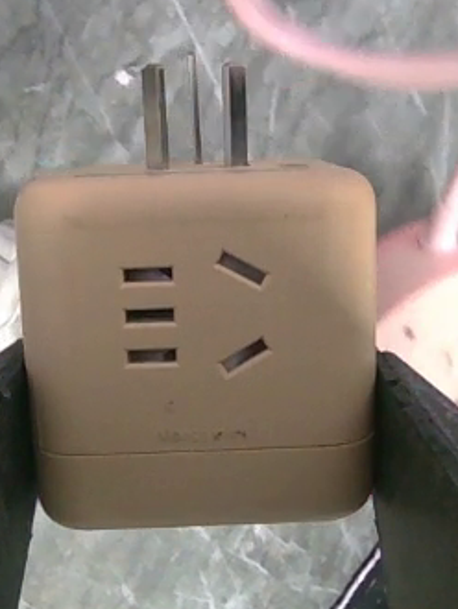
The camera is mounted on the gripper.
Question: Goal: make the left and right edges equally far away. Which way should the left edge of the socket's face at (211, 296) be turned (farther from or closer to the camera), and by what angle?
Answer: 0°

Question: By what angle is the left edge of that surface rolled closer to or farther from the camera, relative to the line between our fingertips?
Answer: 3° closer

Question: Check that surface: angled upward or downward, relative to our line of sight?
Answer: down

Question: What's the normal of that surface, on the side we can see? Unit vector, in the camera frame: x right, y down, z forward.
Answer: x=0.02, y=0.20, z=-0.98

